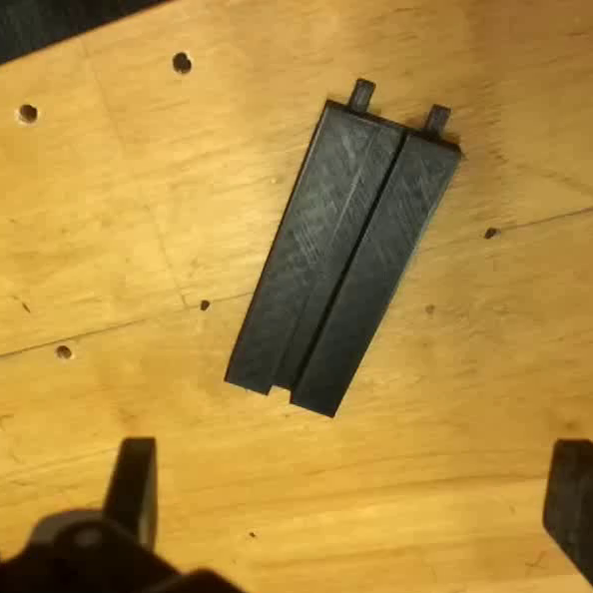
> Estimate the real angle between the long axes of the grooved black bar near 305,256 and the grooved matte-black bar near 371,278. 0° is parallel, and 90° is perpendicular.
2 deg.
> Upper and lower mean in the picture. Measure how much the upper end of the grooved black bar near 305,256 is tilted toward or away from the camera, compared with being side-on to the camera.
Toward by 22 deg.
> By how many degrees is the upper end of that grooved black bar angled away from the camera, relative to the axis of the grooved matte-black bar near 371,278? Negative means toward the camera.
1
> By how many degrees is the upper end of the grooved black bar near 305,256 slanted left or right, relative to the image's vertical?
Right by 23 deg.
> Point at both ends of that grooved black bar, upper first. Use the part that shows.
366,113 and 248,390
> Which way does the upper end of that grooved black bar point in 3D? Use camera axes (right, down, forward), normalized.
[0.36, -0.84, -0.41]
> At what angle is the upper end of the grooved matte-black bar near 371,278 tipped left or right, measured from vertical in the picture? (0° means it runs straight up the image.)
Right by 24 deg.
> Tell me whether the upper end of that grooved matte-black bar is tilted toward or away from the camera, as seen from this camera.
Toward.
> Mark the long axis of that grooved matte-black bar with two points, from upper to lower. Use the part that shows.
436,134 and 310,411
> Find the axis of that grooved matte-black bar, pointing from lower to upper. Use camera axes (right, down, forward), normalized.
[0.33, -0.85, -0.42]
